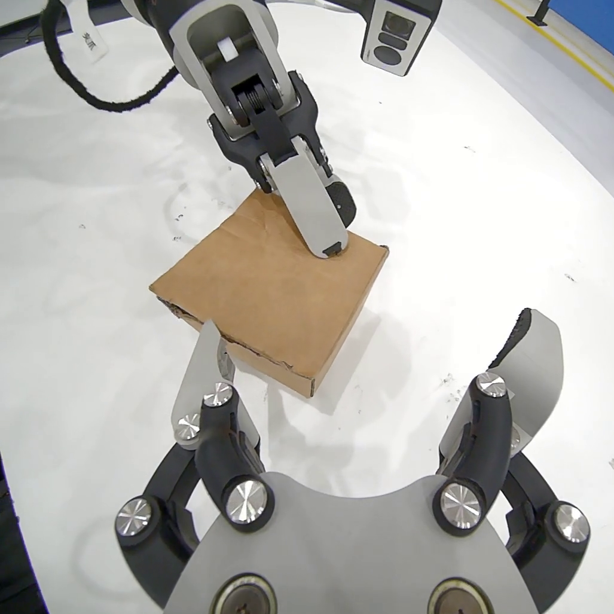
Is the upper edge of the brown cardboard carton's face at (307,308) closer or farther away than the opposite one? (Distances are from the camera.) Farther away.
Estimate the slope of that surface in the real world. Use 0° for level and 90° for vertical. 2 degrees.
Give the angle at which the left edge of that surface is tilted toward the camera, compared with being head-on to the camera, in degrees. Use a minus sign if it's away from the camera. -1
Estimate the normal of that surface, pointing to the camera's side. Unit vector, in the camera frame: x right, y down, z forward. [-0.02, -0.42, -0.91]
